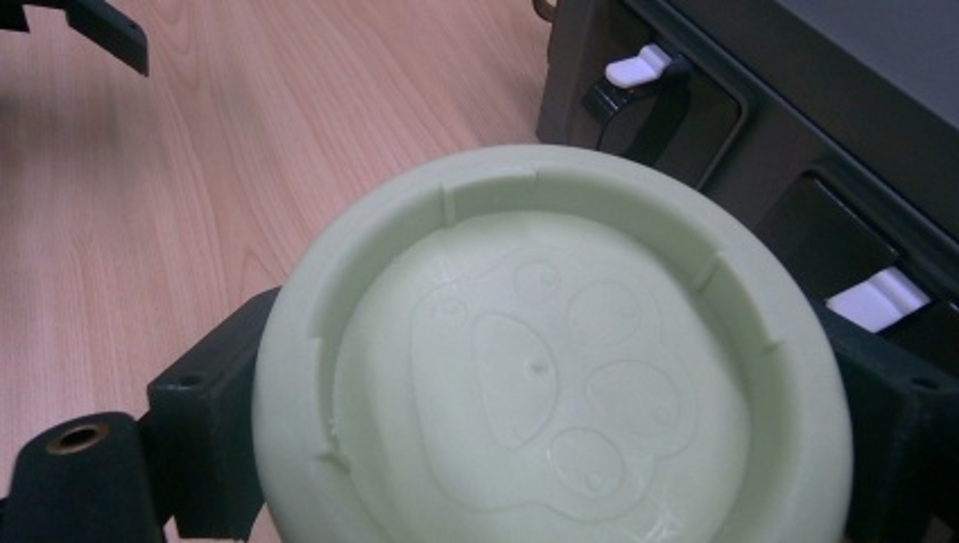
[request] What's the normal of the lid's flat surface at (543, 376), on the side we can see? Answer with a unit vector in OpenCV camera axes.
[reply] (0.02, -0.50, -0.87)
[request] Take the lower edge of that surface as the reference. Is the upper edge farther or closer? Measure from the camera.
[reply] Farther
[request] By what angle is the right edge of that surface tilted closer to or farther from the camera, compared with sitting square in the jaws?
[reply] 1 degree farther
